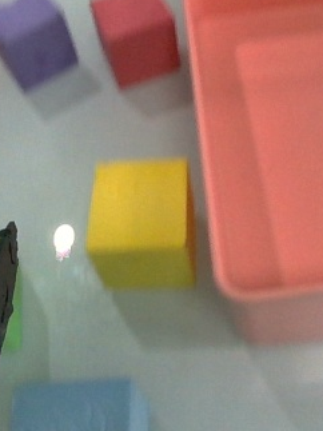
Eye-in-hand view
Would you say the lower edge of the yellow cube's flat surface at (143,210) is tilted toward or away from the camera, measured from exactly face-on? Toward
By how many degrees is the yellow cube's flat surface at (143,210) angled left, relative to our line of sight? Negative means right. 11
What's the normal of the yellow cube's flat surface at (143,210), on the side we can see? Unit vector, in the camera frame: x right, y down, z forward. x=-0.14, y=-0.50, z=-0.85
